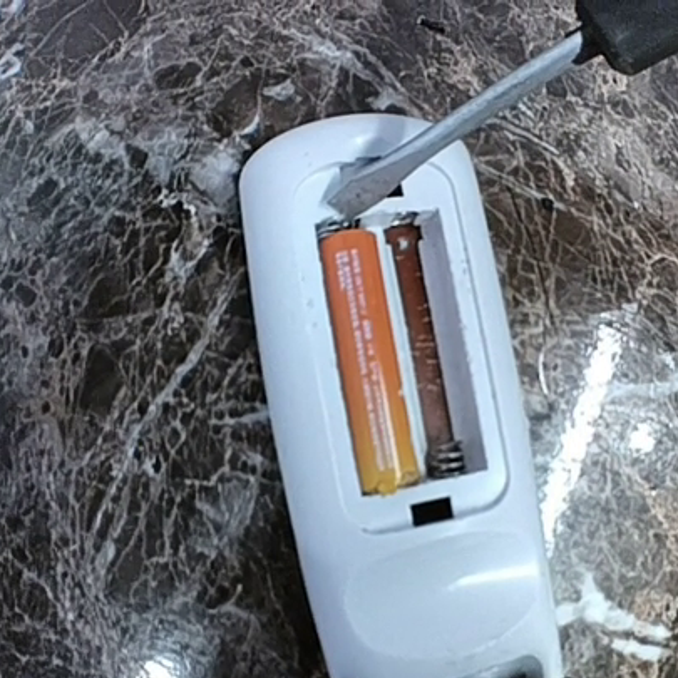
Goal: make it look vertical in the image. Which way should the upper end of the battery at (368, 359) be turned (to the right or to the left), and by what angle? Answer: turn it right by 9°
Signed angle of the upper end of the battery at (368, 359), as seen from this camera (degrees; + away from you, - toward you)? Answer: 7
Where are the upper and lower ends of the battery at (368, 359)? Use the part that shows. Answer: (347, 224) and (391, 493)
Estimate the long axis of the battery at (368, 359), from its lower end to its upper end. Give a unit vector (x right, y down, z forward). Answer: (-0.16, -0.97, 0.16)
